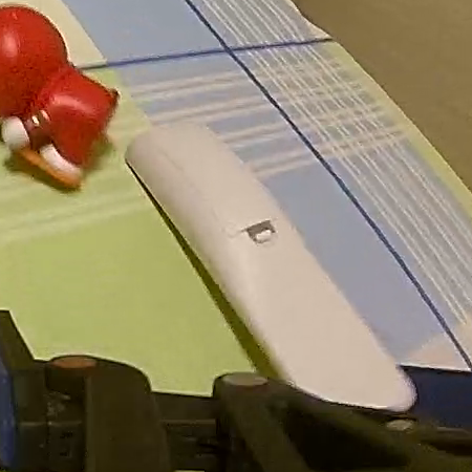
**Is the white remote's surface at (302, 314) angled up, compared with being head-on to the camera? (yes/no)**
Yes.

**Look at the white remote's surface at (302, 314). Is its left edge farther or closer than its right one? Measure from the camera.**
Closer.

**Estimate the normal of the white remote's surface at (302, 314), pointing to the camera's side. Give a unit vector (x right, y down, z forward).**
[0.31, -0.66, -0.69]

